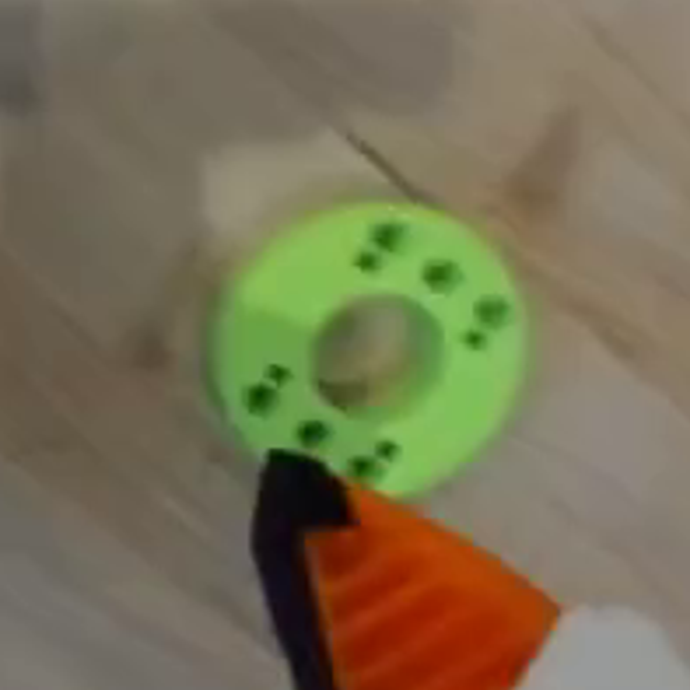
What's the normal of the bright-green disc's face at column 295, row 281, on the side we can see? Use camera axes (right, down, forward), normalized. (0.28, 0.19, -0.94)
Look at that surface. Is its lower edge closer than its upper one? nope
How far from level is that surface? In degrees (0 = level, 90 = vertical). 0 degrees
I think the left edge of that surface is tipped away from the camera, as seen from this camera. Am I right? nope
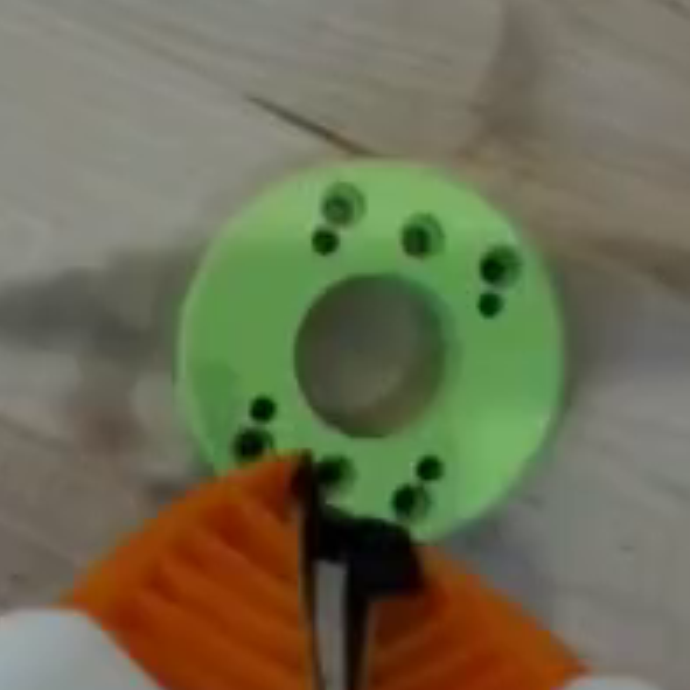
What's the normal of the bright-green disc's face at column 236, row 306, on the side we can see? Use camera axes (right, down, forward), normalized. (0.15, -0.01, -0.99)
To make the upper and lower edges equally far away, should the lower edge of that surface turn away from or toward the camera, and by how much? turn it 2 degrees away from the camera
